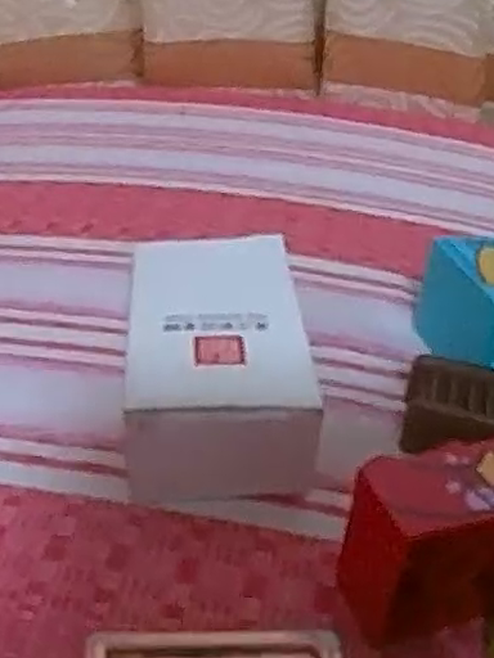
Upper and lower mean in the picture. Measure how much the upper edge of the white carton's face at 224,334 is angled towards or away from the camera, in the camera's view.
away by 55°
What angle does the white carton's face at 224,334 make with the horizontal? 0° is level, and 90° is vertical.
2°
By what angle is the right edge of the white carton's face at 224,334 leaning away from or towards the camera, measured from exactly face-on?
away by 1°
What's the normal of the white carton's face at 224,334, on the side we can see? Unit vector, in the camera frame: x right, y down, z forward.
(0.03, -0.82, -0.56)
